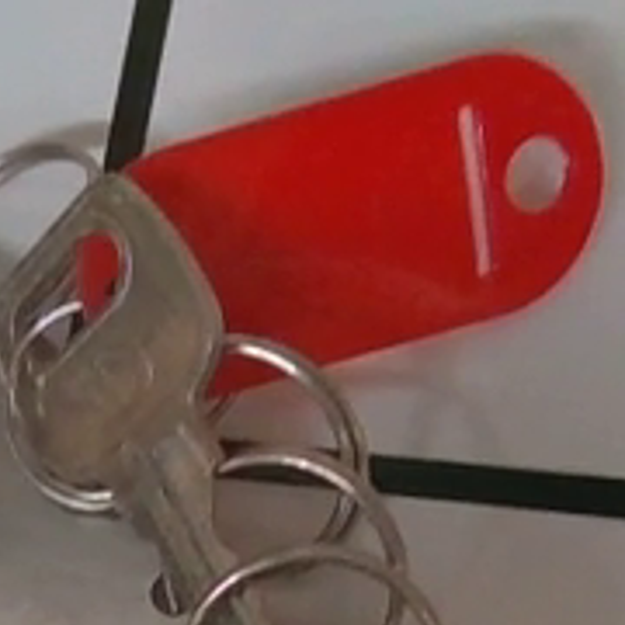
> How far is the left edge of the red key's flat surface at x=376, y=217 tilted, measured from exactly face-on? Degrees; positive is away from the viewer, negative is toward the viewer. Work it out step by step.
Normal (right, down, forward): [0.16, 0.10, -0.98]
Result: -11
